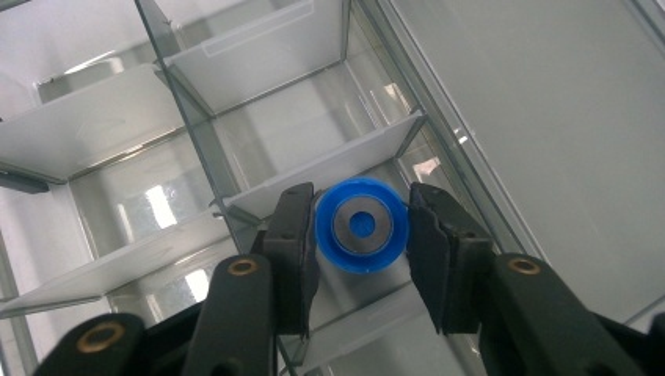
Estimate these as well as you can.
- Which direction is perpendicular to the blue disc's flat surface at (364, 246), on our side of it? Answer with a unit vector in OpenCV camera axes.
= x=-0.05, y=0.05, z=-1.00
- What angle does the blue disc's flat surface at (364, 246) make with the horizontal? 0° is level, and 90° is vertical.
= 15 deg
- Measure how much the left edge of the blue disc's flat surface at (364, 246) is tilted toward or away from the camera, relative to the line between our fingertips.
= 3 deg away from the camera
